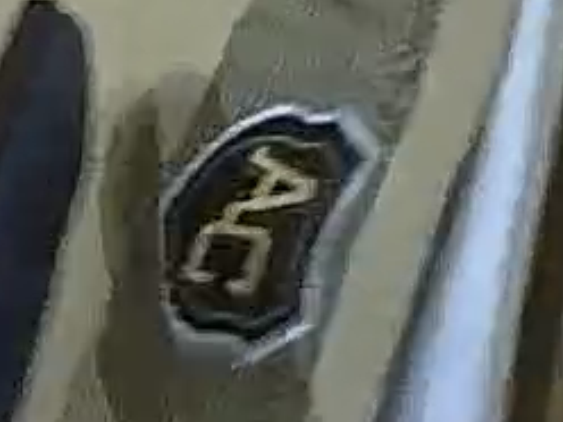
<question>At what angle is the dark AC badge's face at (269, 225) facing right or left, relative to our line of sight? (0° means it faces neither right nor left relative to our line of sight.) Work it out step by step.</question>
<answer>Normal (right, down, forward): [-0.64, -0.34, -0.69]
Result: Left by 43°</answer>
